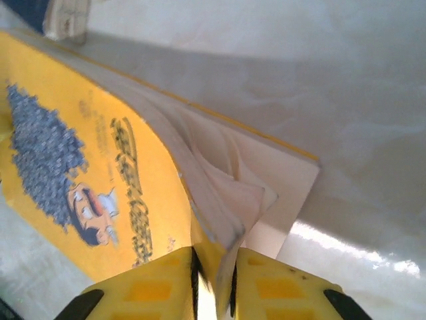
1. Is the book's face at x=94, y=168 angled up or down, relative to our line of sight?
Down.
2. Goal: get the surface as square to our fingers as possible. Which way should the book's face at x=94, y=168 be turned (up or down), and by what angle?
Turn it down by 5 degrees.
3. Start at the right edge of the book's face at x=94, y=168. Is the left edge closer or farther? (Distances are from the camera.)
Farther.
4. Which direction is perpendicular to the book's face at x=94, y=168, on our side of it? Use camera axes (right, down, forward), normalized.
(-0.53, 0.29, -0.80)
